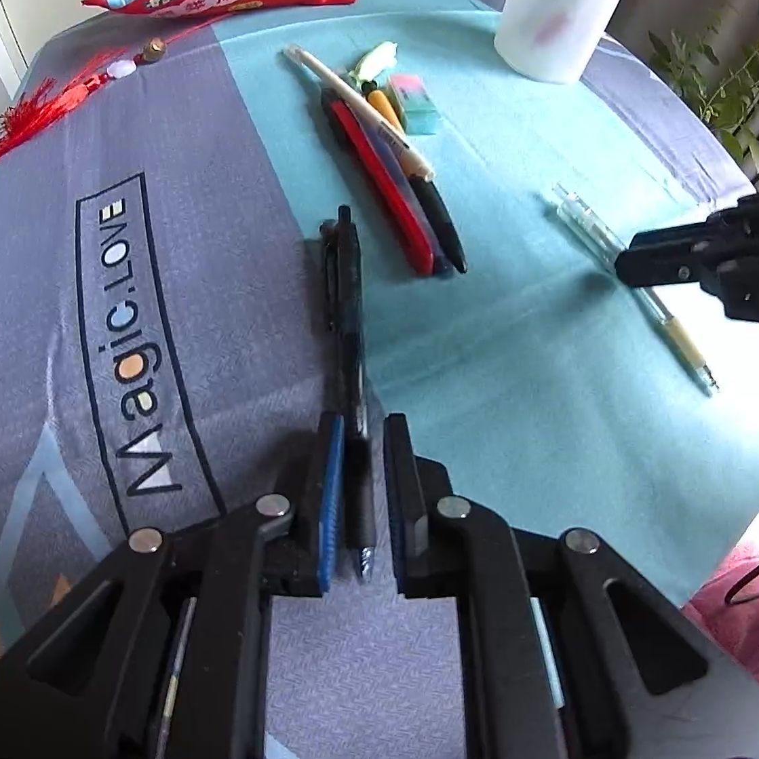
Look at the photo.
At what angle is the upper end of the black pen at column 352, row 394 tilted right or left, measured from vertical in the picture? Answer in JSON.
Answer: {"direction": "left", "degrees": 4}
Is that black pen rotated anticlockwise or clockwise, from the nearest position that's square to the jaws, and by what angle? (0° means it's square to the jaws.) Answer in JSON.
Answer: {"direction": "anticlockwise", "degrees": 6}
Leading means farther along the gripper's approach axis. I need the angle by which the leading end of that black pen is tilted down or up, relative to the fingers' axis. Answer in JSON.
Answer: {"direction": "up", "degrees": 49}
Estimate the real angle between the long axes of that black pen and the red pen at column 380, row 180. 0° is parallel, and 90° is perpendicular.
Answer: 19 degrees
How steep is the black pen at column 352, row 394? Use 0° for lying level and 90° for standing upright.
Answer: 1 degree
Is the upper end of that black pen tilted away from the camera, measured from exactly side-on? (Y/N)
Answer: Y
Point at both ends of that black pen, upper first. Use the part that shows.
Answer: column 340, row 205 and column 367, row 581
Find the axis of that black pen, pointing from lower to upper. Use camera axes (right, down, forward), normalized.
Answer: x=-0.09, y=-0.95, z=0.30
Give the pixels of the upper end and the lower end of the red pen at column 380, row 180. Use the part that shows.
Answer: column 323, row 90 and column 434, row 273
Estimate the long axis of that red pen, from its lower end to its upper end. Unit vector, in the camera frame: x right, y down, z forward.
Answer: x=-0.41, y=-0.89, z=0.20
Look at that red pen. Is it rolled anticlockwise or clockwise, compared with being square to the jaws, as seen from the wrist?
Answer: anticlockwise
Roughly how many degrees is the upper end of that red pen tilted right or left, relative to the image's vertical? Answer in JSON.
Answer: {"direction": "left", "degrees": 31}
